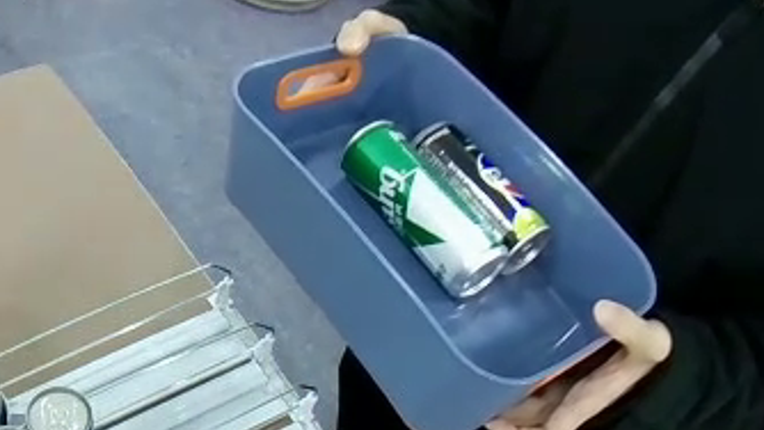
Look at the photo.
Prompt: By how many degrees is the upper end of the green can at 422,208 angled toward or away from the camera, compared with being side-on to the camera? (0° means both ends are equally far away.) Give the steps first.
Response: Ends: upper 354,134; lower 488,285
Axis, lower to upper (right, down, forward): [-0.62, -0.71, 0.33]
Result: away from the camera by 18°

